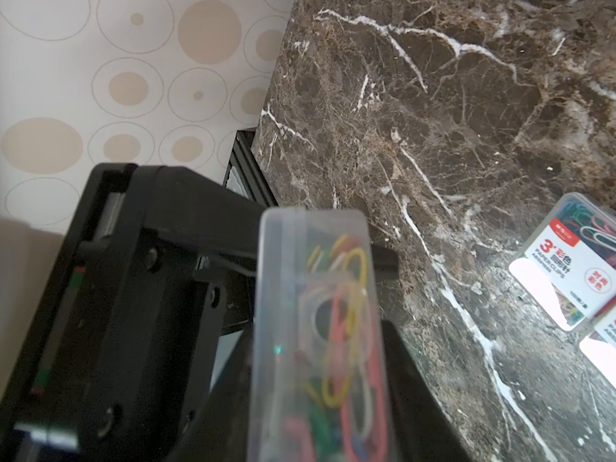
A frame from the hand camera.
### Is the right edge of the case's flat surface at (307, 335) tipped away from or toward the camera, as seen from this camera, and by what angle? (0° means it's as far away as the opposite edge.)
0°.

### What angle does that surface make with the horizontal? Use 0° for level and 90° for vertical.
62°.

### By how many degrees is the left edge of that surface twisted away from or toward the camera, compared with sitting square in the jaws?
Toward the camera by 2°.

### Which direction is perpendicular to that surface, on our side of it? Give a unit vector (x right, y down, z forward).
x=0.00, y=-0.33, z=-0.94

